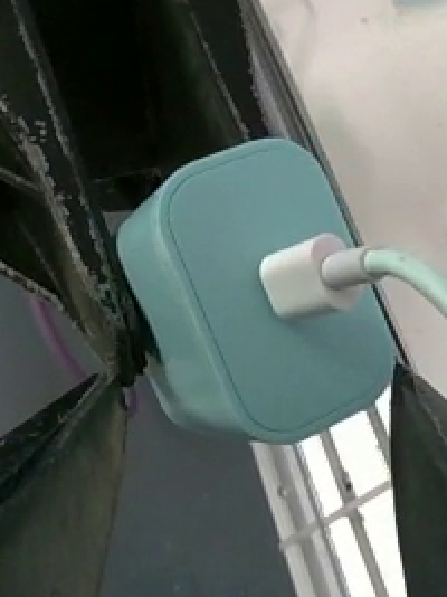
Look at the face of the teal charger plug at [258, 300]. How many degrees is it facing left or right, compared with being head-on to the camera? Right by 18°.
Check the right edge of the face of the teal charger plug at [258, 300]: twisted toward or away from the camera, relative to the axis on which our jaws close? Away from the camera.
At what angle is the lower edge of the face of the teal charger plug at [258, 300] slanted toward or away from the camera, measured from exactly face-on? Toward the camera by 3°.
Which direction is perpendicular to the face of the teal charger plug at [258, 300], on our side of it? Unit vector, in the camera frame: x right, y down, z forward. x=0.27, y=-0.05, z=-0.96
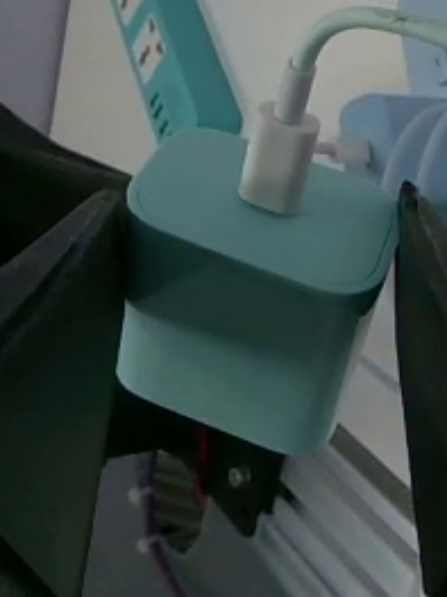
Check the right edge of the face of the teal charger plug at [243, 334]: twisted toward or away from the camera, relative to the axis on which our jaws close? Toward the camera.
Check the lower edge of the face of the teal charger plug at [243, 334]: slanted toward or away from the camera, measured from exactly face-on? Away from the camera.
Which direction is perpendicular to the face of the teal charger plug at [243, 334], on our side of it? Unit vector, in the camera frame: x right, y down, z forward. x=-0.31, y=0.64, z=-0.70
